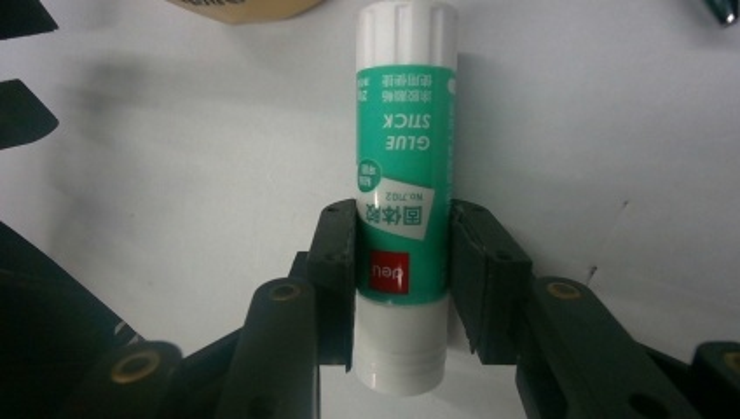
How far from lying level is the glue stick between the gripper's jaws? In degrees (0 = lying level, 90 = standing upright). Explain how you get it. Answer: Ends: upper column 411, row 0; lower column 395, row 394
Axis, lower to upper (right, down, forward): x=0.02, y=-0.98, z=-0.20
Up: x=-0.55, y=0.10, z=-0.83
Result: 3°
